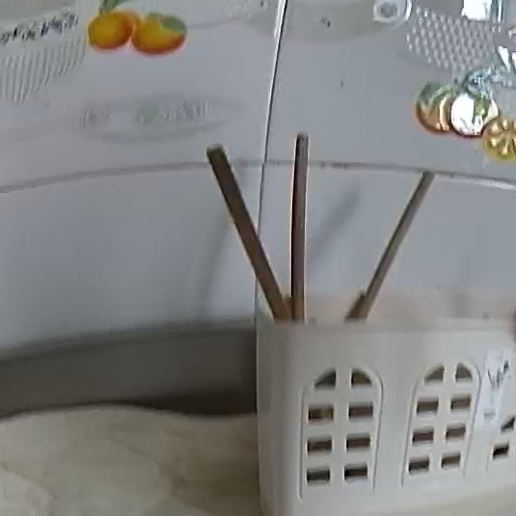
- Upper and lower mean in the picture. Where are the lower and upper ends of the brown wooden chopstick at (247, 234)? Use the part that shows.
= (284, 322) and (213, 146)
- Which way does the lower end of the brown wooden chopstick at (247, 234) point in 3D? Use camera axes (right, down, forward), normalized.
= x=0.36, y=0.84, z=0.41
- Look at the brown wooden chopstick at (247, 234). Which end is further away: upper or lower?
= Lower
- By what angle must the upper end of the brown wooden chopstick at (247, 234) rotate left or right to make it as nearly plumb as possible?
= Turn it right by 23°
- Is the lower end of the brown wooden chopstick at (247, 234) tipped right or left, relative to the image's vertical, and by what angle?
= Right by 22°
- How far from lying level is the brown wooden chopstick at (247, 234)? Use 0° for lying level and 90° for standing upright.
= 63°
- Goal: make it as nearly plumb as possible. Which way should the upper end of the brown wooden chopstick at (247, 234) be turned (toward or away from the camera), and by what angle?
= Turn it away from the camera by 16°
